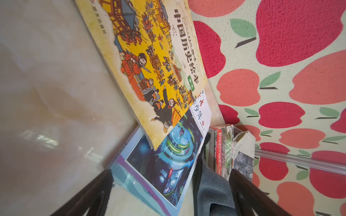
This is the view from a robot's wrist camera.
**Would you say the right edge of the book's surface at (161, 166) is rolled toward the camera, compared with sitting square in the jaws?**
no

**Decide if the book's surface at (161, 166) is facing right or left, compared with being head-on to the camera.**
right

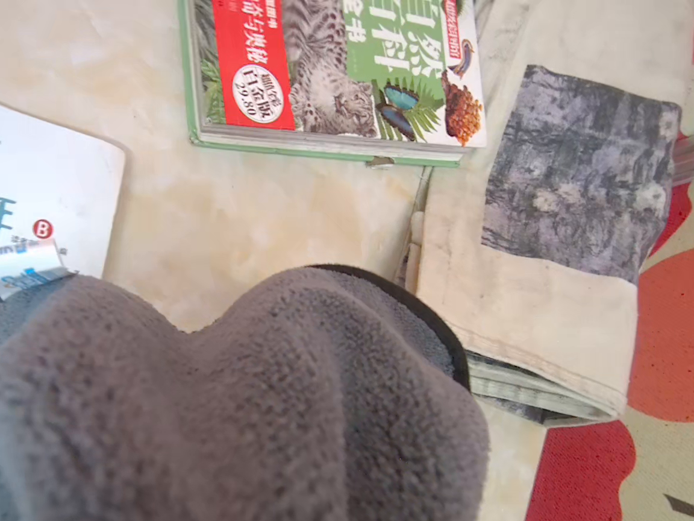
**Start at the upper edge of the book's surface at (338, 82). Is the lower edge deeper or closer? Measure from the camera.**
closer

